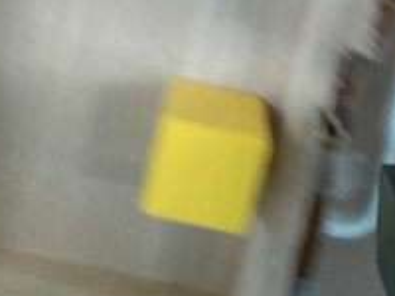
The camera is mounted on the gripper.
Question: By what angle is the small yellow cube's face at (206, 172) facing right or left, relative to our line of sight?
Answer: Left by 1 degree.

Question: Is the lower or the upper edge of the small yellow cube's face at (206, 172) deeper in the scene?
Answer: Lower.

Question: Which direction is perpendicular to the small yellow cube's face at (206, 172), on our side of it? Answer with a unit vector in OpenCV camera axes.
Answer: [-0.02, 0.47, -0.88]

